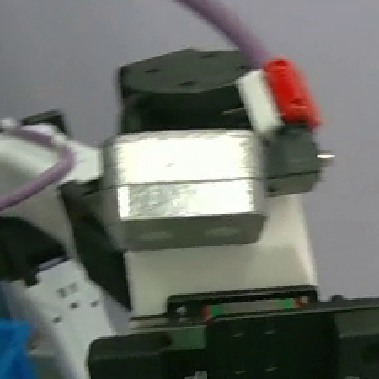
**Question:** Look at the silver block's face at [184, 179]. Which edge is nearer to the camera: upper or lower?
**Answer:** the lower edge

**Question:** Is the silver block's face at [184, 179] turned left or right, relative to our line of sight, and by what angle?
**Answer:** 3 degrees left

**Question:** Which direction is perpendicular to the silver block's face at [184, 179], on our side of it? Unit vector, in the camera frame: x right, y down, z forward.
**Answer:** (-0.04, -0.32, -0.95)

